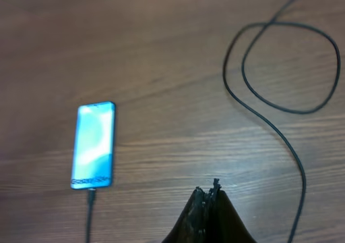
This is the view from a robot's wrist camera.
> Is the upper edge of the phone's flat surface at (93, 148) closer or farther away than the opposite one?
Farther away
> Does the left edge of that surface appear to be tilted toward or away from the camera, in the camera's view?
Away
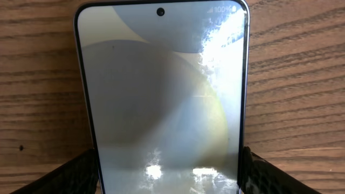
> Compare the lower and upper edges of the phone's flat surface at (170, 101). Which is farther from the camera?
Lower
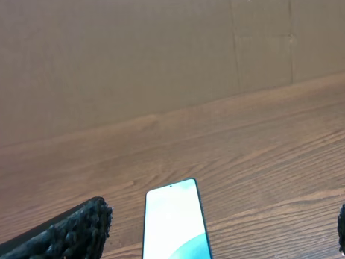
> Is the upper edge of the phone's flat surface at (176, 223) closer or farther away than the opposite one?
Farther away
